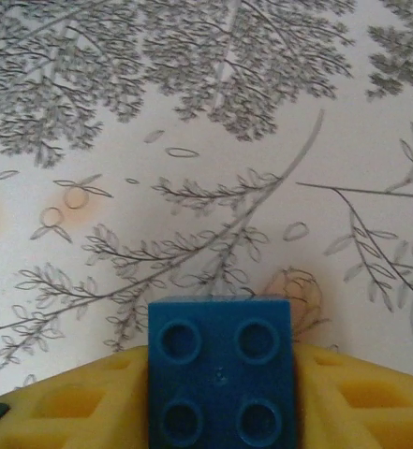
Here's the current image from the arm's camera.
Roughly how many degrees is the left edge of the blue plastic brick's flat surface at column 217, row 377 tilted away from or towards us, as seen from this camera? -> away from us by 4°
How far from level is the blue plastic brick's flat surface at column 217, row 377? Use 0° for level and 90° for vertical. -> 1°
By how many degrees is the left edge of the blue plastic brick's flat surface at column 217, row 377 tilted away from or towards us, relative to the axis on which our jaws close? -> away from us by 4°
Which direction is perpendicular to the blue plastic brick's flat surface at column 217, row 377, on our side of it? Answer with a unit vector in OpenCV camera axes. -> x=-0.10, y=-0.10, z=-0.99
